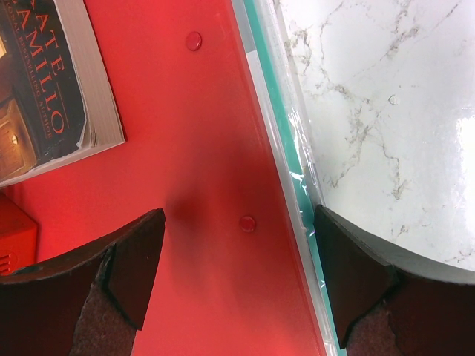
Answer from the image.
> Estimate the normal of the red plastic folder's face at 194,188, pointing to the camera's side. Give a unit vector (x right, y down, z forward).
[-0.34, 0.17, -0.93]
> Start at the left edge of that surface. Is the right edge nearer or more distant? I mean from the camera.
Nearer
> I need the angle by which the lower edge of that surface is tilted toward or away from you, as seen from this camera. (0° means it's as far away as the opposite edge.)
Away by 13°
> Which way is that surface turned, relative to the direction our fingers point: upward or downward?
Up
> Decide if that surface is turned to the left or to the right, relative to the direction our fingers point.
Left
